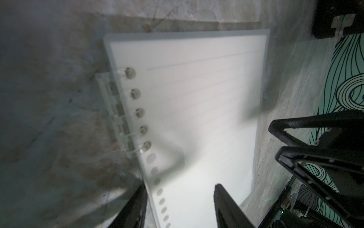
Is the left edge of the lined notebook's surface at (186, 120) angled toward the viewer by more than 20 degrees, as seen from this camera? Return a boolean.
True
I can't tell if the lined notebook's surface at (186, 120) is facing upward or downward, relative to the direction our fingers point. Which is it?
Upward.
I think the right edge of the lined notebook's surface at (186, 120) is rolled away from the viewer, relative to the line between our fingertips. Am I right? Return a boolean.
True
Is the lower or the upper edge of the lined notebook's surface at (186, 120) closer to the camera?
The upper edge.
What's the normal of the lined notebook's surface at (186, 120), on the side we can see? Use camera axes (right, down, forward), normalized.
(0.53, 0.26, -0.80)
